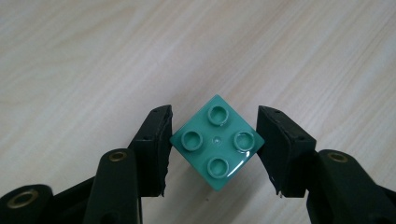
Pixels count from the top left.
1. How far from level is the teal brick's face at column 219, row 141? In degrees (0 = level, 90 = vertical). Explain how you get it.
Normal (right, down, forward): [-0.05, -0.22, -0.97]
Up: [-0.01, -0.24, -0.97]
Result: 3 degrees.
